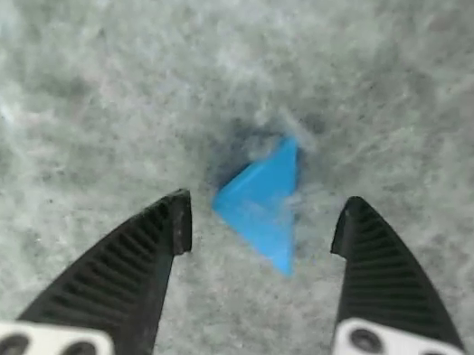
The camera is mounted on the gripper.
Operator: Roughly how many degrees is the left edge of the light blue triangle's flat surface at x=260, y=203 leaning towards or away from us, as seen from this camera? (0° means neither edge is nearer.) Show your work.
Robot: Normal (right, down, forward): x=0.04, y=0.44, z=-0.90
Result: towards us by 6°
